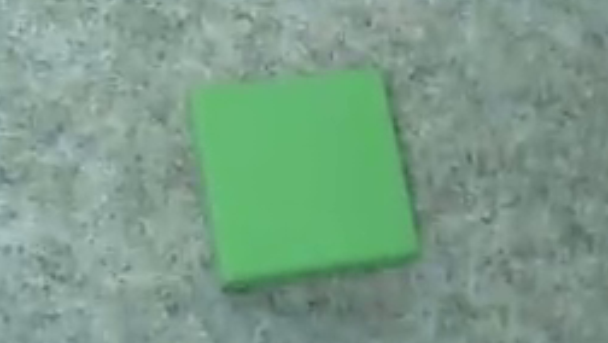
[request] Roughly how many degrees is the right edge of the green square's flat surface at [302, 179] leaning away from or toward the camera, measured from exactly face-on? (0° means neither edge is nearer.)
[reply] away by 9 degrees
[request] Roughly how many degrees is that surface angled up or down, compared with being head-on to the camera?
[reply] up by 11 degrees
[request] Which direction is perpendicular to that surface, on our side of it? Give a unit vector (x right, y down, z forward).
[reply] [0.16, -0.19, -0.97]
